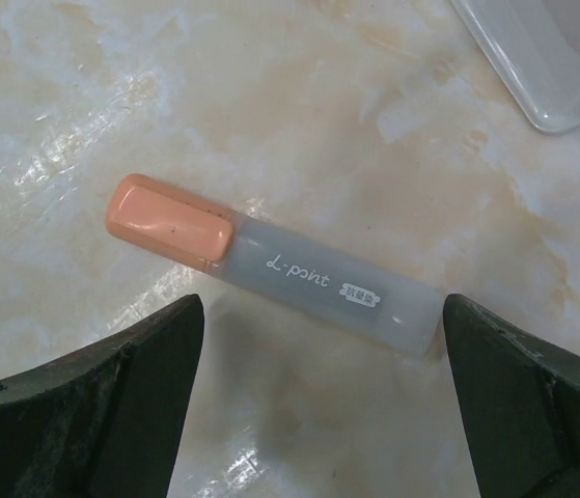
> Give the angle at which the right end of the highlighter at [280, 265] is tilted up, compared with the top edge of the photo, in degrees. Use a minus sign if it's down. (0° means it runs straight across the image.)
-22
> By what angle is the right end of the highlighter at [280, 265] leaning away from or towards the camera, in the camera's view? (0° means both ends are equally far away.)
towards by 3°
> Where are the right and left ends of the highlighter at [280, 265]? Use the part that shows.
[437, 328] and [112, 198]
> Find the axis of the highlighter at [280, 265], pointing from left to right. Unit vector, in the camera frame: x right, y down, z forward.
(0.93, 0.37, -0.03)
